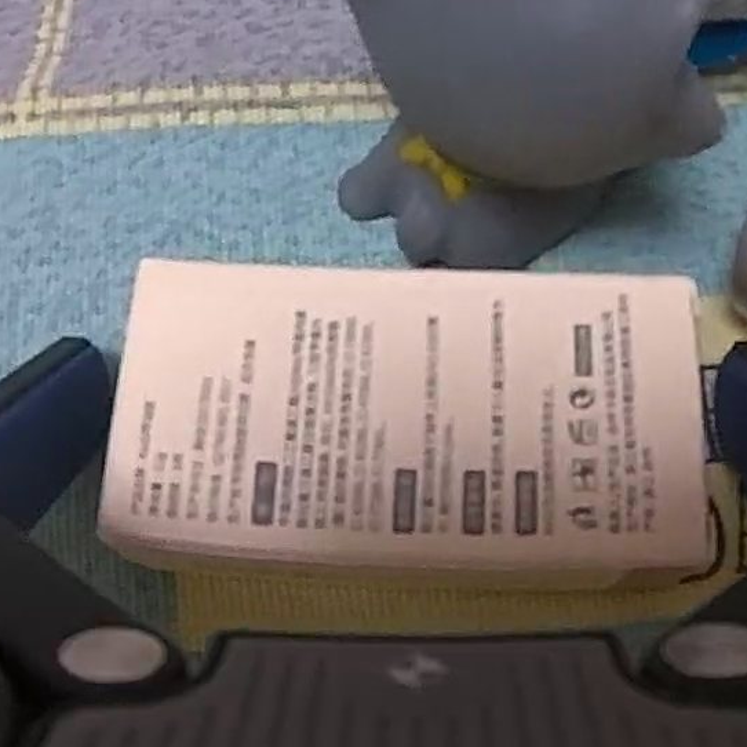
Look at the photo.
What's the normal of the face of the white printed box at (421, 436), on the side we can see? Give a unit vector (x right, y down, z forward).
(-0.04, -0.30, -0.95)

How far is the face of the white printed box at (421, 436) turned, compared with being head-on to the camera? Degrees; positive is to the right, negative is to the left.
0

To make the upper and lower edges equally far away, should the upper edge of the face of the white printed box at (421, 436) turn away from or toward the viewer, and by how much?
Turn it 14 deg toward the viewer

